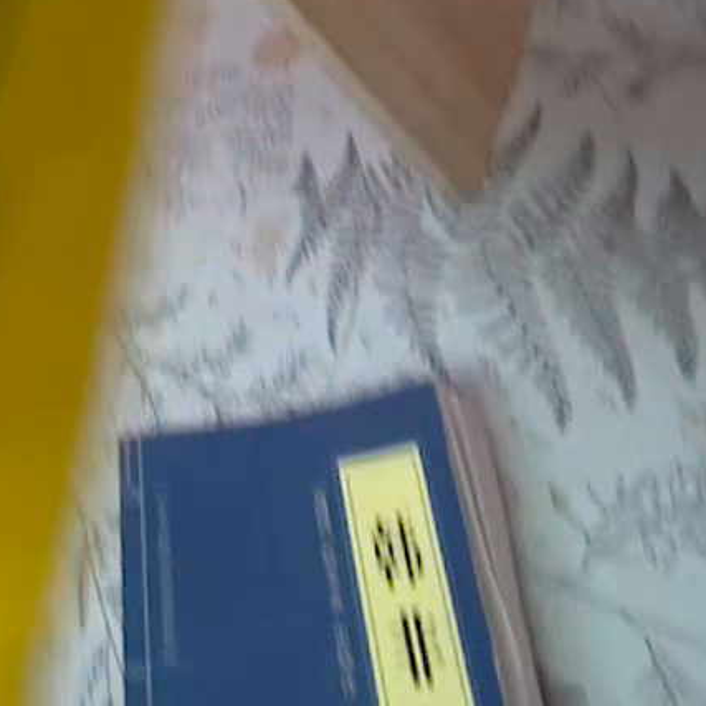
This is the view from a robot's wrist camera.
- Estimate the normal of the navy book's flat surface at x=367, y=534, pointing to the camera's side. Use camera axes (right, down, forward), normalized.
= (-0.59, -0.27, -0.76)
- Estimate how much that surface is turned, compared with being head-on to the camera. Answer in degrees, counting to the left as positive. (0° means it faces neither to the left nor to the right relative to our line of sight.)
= 37
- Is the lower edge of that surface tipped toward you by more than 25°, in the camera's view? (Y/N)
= N
